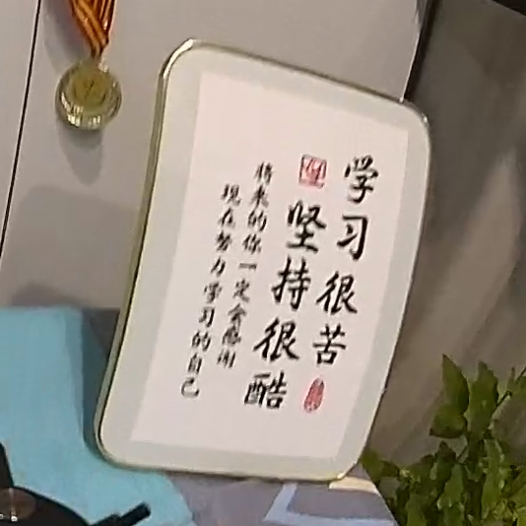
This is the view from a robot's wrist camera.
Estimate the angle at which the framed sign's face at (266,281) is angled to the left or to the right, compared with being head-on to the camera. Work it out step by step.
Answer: Normal (right, down, forward): [0.41, 0.14, -0.90]
Result: right by 25 degrees
